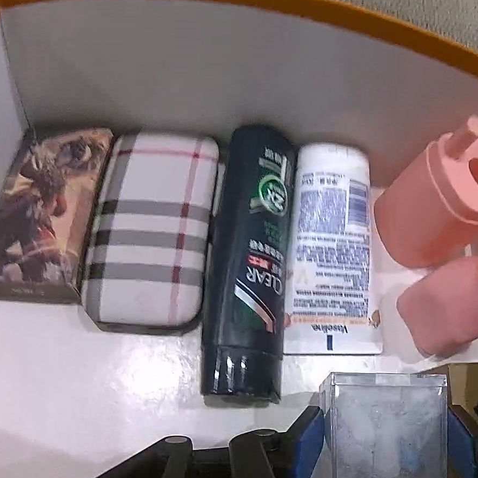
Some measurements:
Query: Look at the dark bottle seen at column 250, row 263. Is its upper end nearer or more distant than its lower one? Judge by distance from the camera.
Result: more distant
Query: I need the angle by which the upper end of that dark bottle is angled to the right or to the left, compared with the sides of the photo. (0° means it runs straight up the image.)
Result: right by 7 degrees
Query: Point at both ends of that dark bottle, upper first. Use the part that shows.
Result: column 272, row 125 and column 240, row 403
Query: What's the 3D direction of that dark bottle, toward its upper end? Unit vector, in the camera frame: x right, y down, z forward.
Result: (0.12, -0.92, 0.37)
